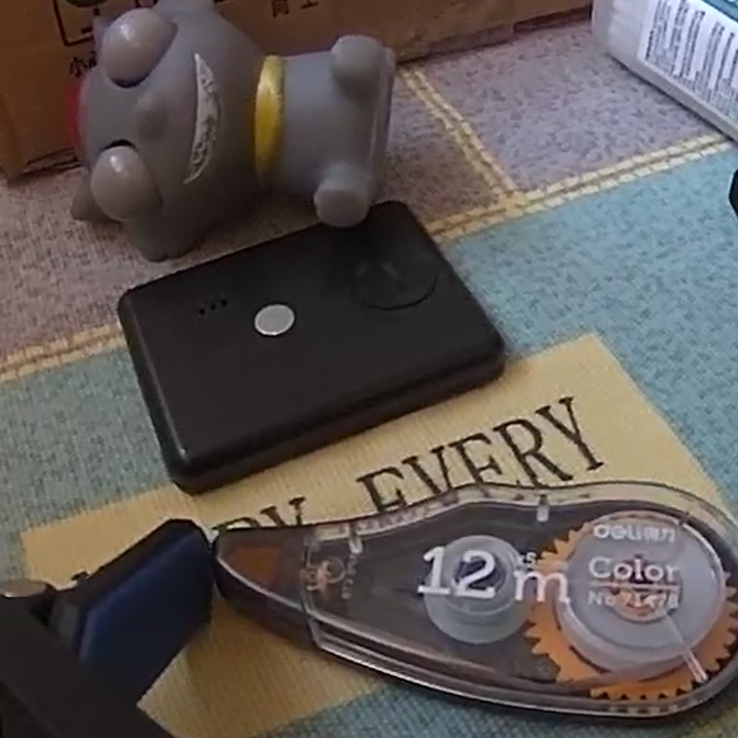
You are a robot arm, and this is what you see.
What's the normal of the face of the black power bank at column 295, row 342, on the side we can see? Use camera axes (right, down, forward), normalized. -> x=-0.06, y=-0.62, z=-0.78
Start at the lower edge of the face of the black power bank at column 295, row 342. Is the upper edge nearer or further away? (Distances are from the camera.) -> Further away.
